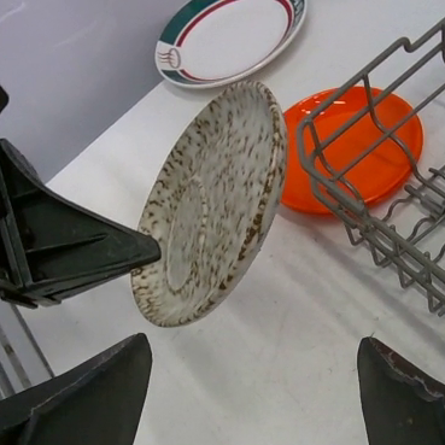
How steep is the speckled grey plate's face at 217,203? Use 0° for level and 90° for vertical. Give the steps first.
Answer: Normal (right, down, forward): [-0.92, -0.18, -0.35]
Up: [-0.41, -0.54, -0.74]
Result: 43 degrees
